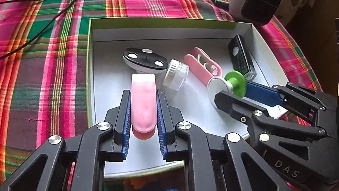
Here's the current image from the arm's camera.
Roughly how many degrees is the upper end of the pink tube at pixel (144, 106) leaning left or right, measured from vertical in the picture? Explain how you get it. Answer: Ends: upper (143, 73); lower (144, 139)
Result: left by 1°
